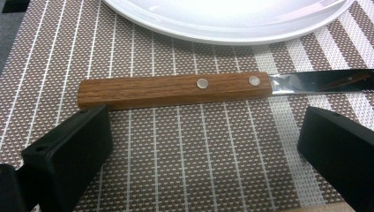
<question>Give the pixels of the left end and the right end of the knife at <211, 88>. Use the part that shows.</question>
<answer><77, 98> and <373, 77></answer>
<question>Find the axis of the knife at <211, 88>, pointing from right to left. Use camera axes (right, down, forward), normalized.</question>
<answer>(-0.99, 0.08, -0.14)</answer>
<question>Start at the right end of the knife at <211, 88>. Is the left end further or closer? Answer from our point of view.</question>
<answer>Closer</answer>
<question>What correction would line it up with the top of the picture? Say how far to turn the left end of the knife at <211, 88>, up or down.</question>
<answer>Turn it 4 deg up</answer>
